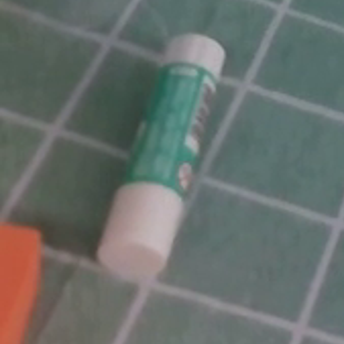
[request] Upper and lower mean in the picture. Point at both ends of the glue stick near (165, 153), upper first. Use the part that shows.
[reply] (200, 35) and (129, 277)
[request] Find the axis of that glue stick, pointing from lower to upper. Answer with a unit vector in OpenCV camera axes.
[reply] (0.19, -0.82, 0.54)
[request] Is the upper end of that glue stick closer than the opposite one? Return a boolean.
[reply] False
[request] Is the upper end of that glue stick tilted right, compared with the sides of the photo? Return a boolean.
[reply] True
